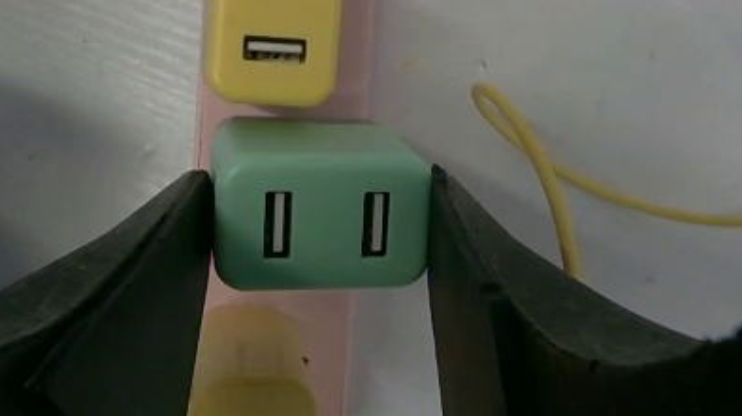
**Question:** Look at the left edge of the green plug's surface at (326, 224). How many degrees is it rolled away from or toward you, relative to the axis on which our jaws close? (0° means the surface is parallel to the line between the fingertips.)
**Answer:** Toward me by 8 degrees

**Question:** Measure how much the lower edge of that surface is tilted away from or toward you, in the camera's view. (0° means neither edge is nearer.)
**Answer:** Away from me by 15 degrees

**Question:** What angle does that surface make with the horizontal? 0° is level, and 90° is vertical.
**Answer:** 10 degrees

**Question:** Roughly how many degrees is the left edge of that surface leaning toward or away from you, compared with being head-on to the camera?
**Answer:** Toward me by 6 degrees

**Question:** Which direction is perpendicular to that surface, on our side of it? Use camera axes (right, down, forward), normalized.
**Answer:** (0.16, 0.23, -0.96)

